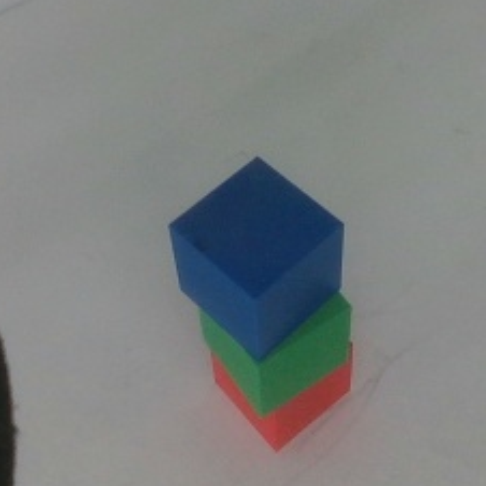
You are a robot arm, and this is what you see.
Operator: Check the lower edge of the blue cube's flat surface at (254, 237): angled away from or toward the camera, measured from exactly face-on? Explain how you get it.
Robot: Normal (right, down, forward): [-0.09, -0.52, -0.85]
Result: toward
